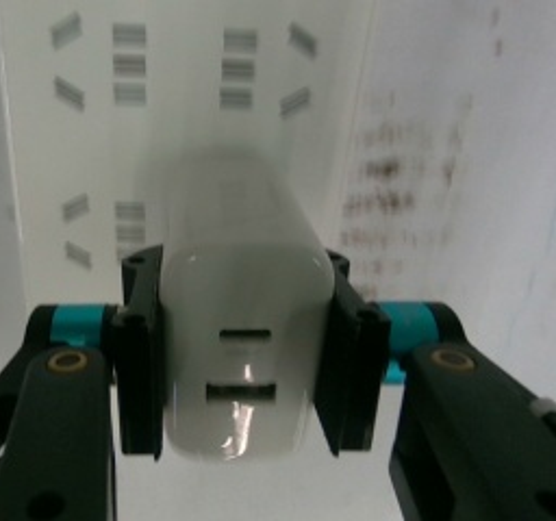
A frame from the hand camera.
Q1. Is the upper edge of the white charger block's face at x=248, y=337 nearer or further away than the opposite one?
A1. nearer

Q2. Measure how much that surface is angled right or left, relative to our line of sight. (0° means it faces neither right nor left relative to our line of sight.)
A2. right by 11 deg

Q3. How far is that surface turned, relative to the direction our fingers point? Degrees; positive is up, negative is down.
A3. -6

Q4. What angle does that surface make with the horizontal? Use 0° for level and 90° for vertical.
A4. 2 deg

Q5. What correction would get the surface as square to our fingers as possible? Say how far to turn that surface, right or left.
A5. turn it left by 2 deg

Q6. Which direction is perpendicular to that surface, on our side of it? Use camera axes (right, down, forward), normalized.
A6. (0.22, 0.40, -0.89)

